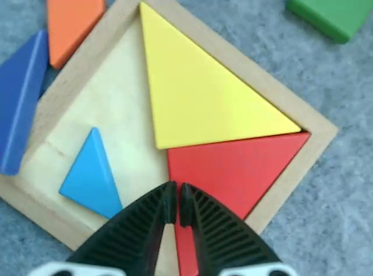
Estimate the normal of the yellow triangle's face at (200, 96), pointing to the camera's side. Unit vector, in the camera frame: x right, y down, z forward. x=-0.01, y=0.02, z=-1.00
